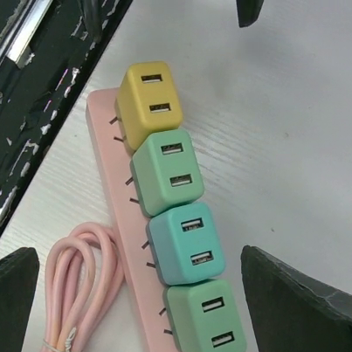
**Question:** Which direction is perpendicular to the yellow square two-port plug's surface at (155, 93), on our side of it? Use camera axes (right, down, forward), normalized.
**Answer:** [0.33, -0.28, -0.90]

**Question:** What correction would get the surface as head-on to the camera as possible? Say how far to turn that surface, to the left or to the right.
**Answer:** Turn it 19 degrees to the left.

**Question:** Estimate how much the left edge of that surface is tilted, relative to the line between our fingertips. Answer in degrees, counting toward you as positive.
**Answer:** 14

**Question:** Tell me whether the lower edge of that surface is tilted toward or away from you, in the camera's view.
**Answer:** Toward me.

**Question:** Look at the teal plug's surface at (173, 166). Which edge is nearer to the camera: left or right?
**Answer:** The left edge.

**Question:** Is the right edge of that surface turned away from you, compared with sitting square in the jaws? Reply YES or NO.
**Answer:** YES

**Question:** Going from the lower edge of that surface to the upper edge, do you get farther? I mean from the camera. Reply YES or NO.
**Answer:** YES

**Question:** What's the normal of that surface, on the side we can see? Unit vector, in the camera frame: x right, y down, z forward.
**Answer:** [0.31, -0.28, -0.91]

